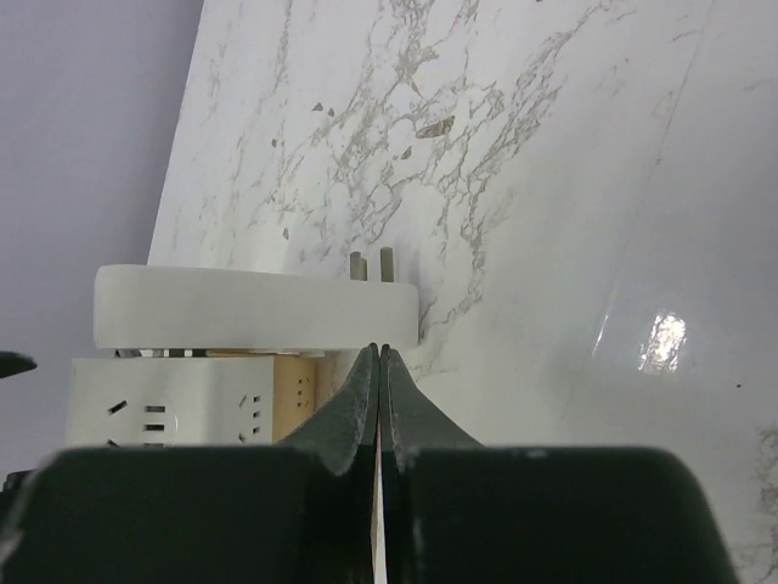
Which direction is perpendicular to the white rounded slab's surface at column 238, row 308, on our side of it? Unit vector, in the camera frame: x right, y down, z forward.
(0.47, -0.07, -0.88)
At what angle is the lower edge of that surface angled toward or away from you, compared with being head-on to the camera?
toward me by 2°
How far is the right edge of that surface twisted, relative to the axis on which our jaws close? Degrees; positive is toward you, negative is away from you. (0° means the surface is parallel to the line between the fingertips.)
-28
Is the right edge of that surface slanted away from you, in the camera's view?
yes
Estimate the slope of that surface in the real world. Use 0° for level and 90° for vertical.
76°
